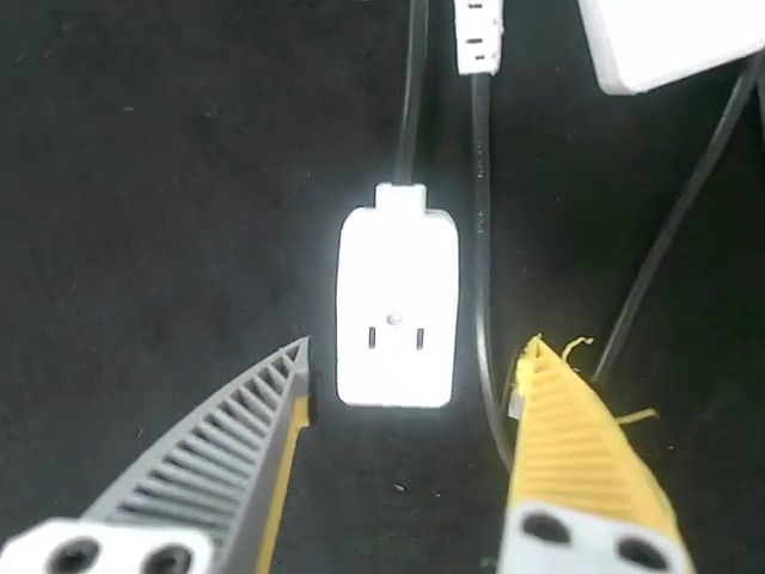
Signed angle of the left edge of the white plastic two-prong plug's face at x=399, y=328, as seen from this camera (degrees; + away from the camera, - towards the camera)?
1
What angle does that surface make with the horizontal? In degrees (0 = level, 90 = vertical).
6°
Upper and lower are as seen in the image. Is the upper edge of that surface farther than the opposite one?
no
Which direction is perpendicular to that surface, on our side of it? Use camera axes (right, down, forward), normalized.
[-0.04, 0.30, -0.95]
